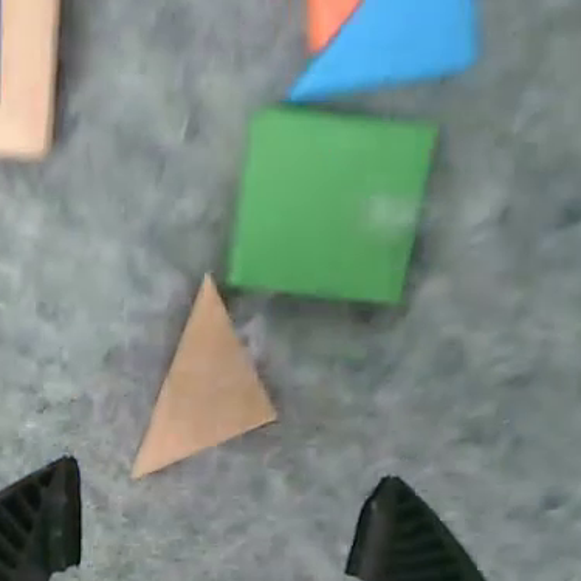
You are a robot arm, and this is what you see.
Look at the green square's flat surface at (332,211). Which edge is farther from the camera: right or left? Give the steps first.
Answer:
Normal (right, down, forward): (0.24, 0.18, -0.95)
Result: the right edge
